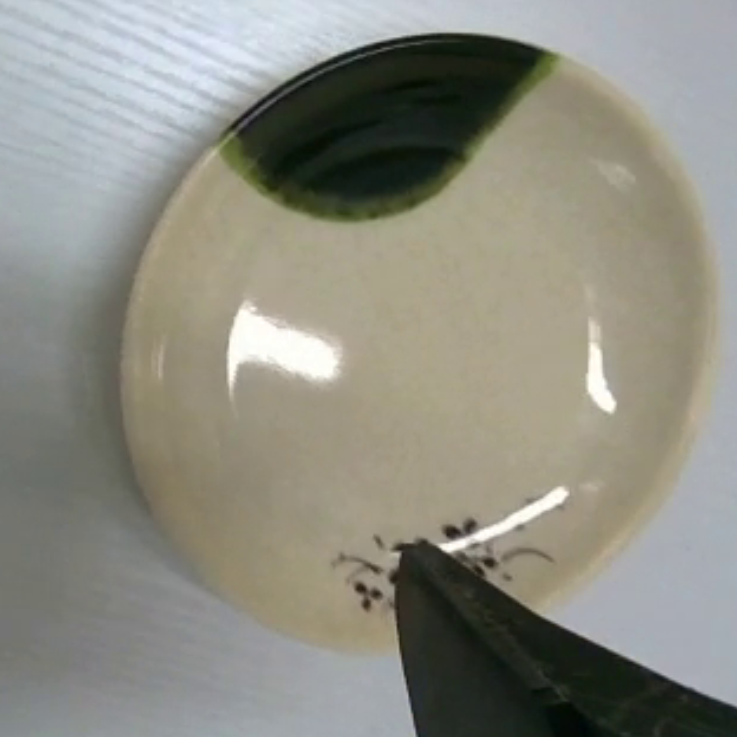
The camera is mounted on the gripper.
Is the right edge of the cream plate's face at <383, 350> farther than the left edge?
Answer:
yes
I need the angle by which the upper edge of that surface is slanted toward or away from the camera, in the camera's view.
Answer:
toward by 8°
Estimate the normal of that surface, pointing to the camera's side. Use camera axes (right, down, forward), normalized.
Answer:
[0.30, 0.15, -0.94]
